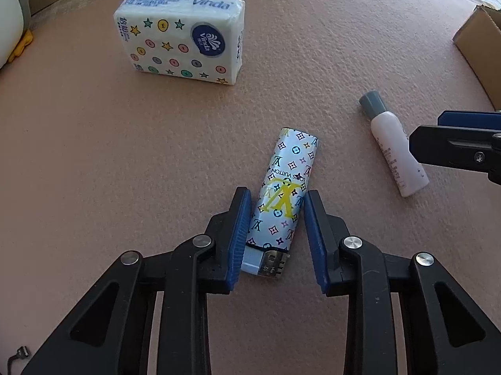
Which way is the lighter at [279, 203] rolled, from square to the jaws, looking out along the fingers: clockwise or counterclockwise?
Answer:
CW
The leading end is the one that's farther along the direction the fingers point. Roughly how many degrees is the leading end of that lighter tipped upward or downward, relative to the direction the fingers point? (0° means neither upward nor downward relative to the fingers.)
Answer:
up by 46 degrees
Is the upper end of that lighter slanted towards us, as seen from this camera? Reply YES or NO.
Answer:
NO
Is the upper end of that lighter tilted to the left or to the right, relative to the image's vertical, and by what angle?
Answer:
right by 16 degrees
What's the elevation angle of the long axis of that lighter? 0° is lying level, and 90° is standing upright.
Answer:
2 degrees
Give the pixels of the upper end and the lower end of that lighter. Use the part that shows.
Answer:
[299, 131] and [258, 275]
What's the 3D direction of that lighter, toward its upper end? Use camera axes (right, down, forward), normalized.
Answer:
[0.30, -0.93, 0.23]
